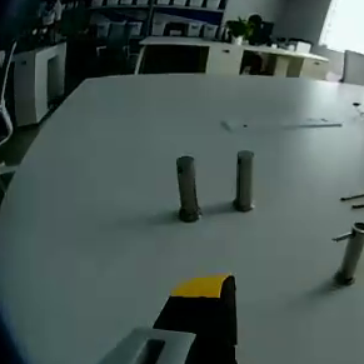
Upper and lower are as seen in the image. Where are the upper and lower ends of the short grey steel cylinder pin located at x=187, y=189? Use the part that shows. x=185, y=156 and x=191, y=221
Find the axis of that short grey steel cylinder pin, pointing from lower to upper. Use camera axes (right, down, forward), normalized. x=-0.08, y=-0.86, z=-0.51
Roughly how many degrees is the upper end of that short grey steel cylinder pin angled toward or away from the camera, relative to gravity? 1 deg away
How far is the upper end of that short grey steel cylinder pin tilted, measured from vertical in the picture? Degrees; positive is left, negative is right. 6
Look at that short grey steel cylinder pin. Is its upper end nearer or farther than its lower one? Nearer
